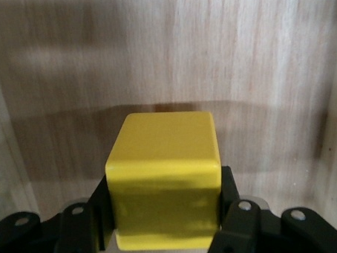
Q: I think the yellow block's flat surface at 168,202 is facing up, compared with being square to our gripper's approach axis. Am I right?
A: no
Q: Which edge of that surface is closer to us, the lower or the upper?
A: the upper edge
